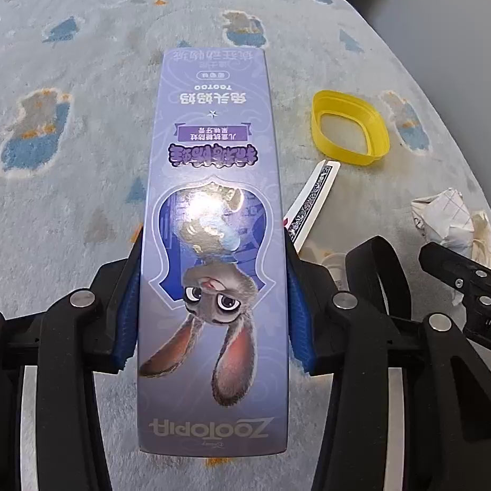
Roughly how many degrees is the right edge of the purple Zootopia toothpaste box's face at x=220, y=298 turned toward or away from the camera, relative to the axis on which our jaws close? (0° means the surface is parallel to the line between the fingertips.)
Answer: toward the camera by 2 deg
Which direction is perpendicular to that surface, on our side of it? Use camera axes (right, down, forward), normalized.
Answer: [0.08, -0.26, -0.96]
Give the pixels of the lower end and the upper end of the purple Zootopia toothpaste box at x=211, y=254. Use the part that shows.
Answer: x=215, y=457 and x=208, y=47
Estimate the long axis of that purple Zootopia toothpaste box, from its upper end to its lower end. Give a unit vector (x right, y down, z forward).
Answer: [0.05, 0.96, -0.26]
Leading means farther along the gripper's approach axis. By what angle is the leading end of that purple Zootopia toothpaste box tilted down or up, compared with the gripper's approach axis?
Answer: up by 45 deg
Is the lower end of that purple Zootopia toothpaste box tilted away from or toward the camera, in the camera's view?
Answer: toward the camera
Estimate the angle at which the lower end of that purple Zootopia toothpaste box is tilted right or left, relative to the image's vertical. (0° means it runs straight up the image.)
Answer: right by 1 deg
